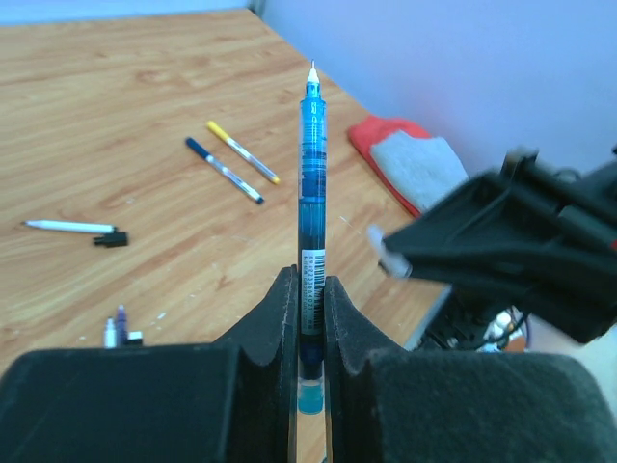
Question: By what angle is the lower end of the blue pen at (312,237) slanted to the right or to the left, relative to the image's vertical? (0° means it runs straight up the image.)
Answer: Left by 1 degree.

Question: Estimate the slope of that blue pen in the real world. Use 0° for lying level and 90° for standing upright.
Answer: 37 degrees.

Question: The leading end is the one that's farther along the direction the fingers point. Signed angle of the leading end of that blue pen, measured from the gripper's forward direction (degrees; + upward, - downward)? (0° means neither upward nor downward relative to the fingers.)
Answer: 42

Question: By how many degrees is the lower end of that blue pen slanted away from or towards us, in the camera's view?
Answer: Away by 3 degrees.

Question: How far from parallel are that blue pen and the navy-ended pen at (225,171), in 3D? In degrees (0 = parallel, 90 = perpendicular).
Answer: 52 degrees.

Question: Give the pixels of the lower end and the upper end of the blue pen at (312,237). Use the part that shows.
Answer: (310,413) and (314,62)

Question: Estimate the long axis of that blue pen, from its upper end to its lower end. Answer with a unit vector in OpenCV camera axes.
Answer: [-0.01, 1.00, 0.03]

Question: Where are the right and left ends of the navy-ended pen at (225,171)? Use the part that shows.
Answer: (262,202) and (186,138)

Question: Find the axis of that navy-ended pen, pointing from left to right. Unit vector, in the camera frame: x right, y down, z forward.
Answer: [0.77, 0.63, -0.13]

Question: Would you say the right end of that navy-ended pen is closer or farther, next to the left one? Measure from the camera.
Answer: Closer.

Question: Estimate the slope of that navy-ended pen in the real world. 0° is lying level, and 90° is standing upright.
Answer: 0 degrees.

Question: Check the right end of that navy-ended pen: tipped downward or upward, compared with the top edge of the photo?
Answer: Down.

